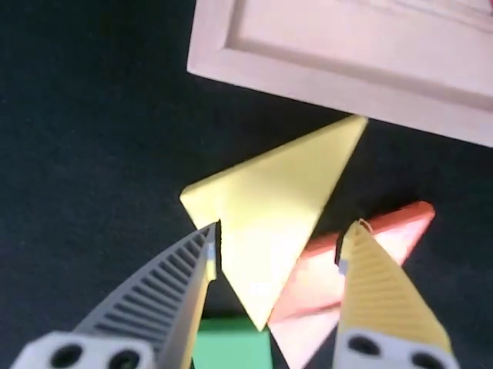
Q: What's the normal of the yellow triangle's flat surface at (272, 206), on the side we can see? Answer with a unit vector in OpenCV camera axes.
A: x=-0.11, y=0.34, z=-0.93
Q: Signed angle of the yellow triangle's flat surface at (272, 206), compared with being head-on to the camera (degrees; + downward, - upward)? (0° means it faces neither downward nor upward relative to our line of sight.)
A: 24
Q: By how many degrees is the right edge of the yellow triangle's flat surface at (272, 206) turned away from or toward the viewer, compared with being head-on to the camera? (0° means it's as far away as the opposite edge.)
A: 2 deg toward
